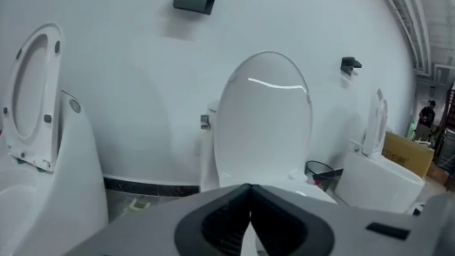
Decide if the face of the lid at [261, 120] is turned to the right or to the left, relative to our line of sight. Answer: Right.
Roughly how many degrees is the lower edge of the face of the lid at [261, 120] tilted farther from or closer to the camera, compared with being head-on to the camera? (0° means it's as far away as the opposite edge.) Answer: Farther by 5°.
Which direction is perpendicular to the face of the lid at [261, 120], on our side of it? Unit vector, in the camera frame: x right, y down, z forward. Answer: [0.21, 0.14, -0.97]
